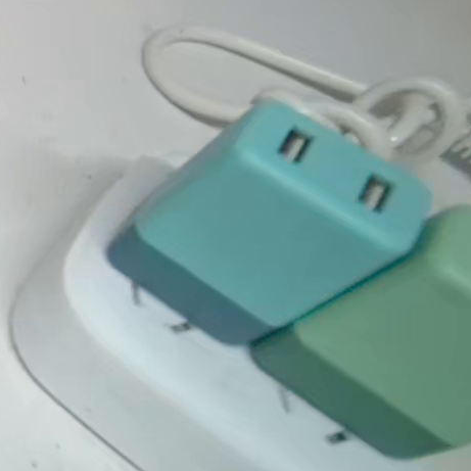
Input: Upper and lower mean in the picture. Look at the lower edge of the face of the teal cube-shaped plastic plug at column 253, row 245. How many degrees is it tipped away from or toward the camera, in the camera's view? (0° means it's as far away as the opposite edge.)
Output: Away from the camera by 34 degrees.
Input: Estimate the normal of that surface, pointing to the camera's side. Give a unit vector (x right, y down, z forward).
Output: x=-0.22, y=0.54, z=-0.81
